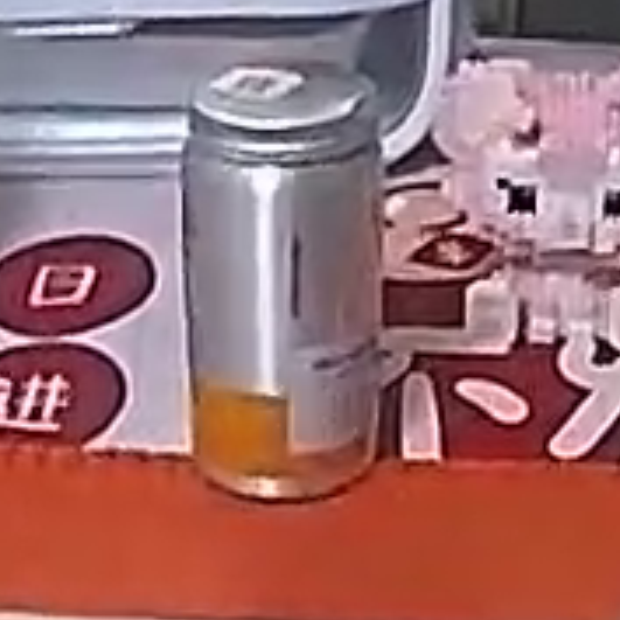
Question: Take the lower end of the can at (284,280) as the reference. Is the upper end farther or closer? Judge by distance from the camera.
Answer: closer

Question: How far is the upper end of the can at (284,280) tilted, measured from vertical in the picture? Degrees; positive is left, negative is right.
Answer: 1

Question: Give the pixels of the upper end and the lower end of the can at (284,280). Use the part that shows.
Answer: (280,63) and (289,499)

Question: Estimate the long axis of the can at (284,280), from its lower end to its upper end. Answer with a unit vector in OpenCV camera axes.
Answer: x=-0.02, y=-0.91, z=-0.41

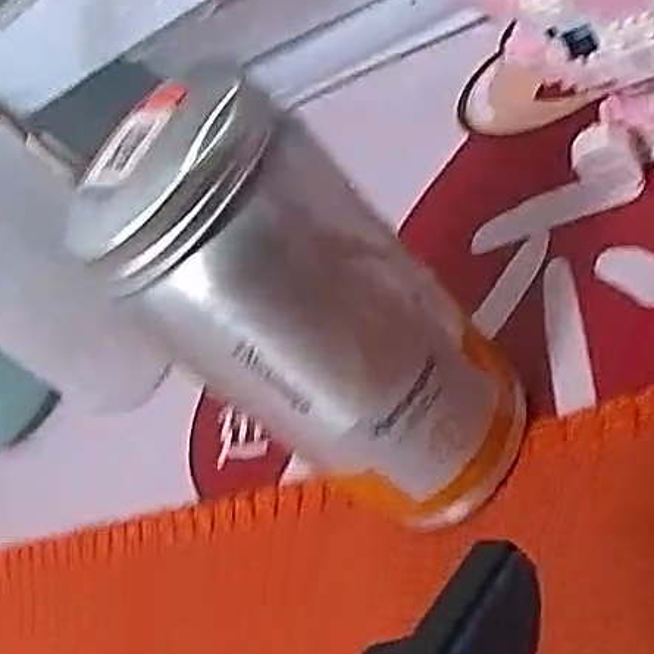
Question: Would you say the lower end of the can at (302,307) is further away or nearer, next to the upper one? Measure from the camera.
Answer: further away

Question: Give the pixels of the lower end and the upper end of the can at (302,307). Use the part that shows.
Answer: (494,488) and (127,114)

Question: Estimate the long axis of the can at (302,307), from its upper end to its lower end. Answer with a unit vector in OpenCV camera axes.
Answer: x=0.62, y=0.59, z=0.52

